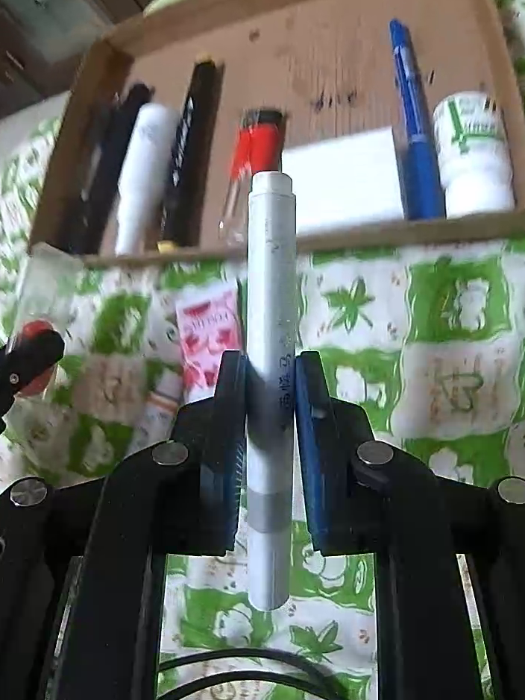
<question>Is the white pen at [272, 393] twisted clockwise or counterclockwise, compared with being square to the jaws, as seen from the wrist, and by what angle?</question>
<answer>0°.</answer>
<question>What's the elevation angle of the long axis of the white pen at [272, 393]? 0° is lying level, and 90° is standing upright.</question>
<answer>21°.</answer>
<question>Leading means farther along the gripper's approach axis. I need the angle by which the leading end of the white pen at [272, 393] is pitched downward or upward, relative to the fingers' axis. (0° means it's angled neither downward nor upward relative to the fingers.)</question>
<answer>68° upward.</answer>
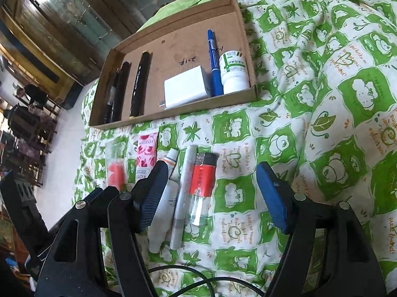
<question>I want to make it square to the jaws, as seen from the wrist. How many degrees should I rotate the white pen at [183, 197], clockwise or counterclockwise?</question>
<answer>Turn it 11° counterclockwise.</answer>
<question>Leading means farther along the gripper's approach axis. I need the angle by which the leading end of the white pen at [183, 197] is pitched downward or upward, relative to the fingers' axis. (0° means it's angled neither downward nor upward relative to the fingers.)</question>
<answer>55° upward.</answer>
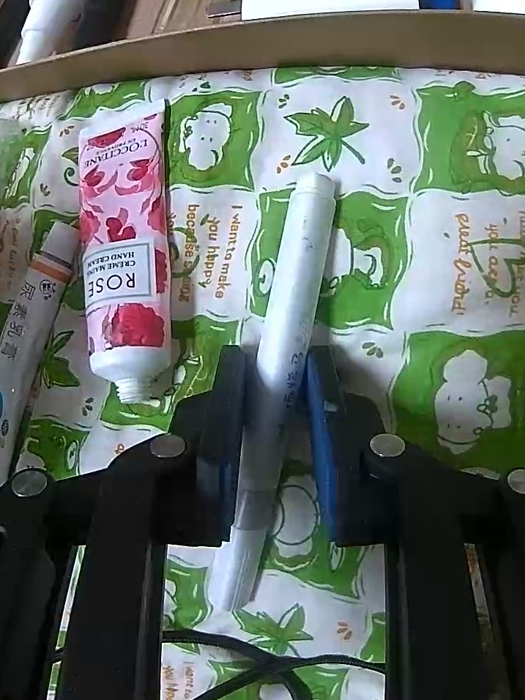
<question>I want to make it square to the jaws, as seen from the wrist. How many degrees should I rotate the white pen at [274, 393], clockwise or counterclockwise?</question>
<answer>Turn it 11° counterclockwise.</answer>
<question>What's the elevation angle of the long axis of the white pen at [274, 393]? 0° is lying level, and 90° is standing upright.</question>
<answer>3°.</answer>
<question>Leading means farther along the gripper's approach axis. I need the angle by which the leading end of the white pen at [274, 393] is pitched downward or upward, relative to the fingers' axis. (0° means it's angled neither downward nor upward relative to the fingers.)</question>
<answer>64° upward.</answer>
